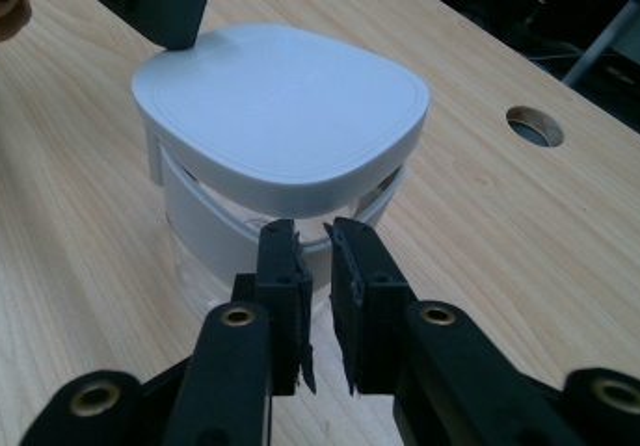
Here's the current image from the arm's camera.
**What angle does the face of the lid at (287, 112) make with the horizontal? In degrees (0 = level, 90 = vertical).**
11°

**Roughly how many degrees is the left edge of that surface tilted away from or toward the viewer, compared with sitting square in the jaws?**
away from the viewer by 2°

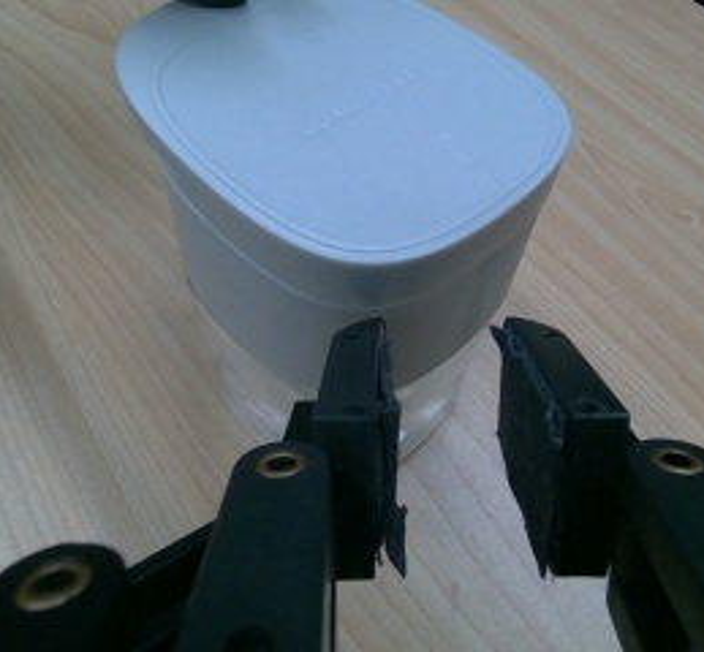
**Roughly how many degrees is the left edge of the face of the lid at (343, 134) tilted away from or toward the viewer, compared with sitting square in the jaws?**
toward the viewer by 7°

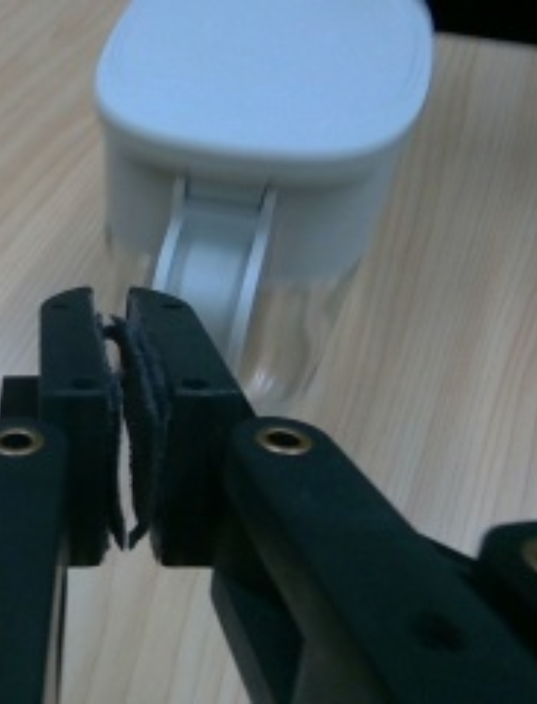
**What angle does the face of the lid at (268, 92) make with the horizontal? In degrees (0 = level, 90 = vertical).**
6°

